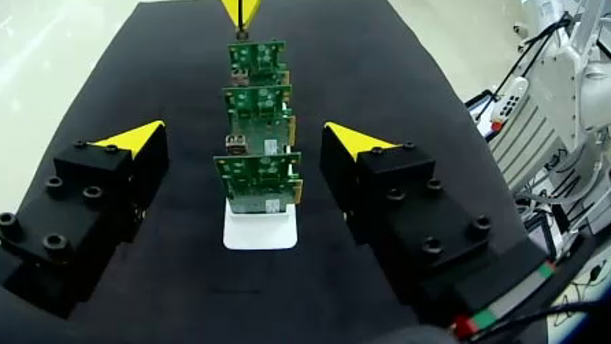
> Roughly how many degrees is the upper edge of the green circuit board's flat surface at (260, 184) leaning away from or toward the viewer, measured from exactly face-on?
62 degrees toward the viewer
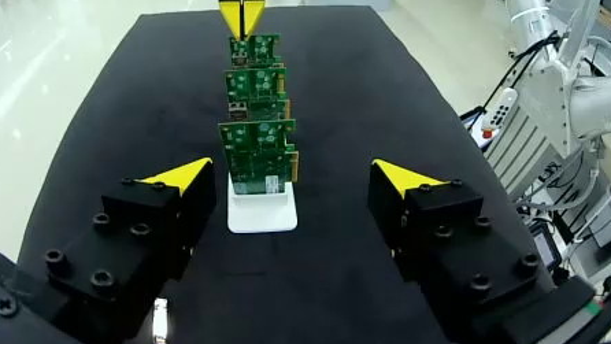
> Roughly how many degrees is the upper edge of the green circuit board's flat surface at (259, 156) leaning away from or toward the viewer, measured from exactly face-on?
51 degrees toward the viewer
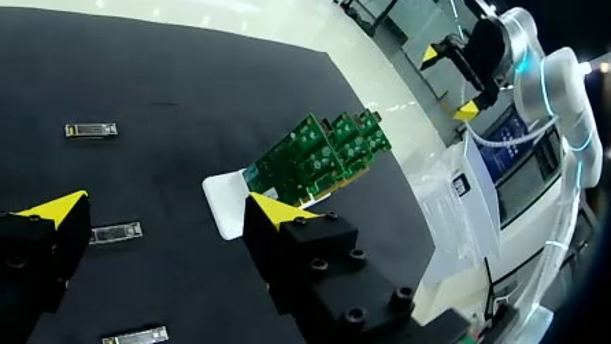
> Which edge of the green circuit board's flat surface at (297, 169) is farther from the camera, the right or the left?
the left edge
